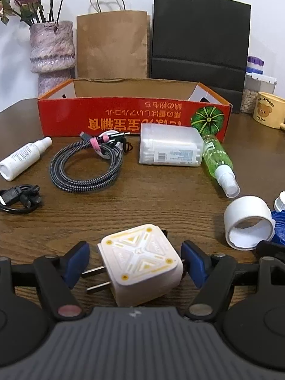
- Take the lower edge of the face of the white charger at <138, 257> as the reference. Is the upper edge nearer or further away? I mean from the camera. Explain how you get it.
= Normal (right, down, forward): [0.00, -0.81, -0.59]
Result: further away
